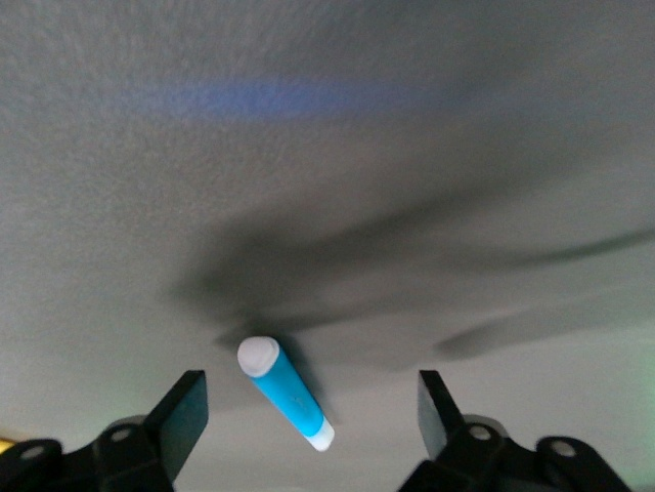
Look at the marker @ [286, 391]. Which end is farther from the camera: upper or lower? Lower
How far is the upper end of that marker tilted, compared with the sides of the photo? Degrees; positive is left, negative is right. 36
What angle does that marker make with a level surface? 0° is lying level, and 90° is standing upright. 0 degrees
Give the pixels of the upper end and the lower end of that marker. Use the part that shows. [247, 337] and [328, 447]
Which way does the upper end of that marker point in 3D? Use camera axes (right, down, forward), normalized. (-0.17, -0.62, -0.77)
